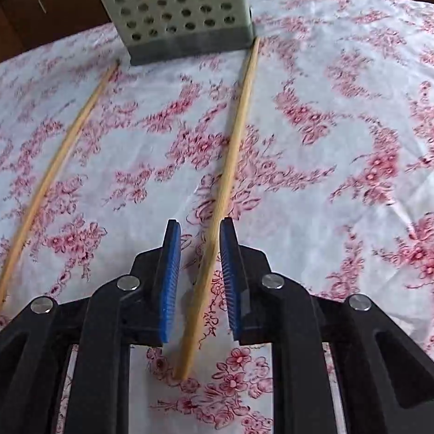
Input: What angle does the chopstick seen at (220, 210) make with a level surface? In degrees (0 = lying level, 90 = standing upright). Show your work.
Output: Ends: upper (256, 37); lower (177, 379)
Axis, lower to upper (right, down, forward): [0.21, -0.89, 0.40]
Up: [-0.19, -0.45, -0.87]
Result: 1 deg.
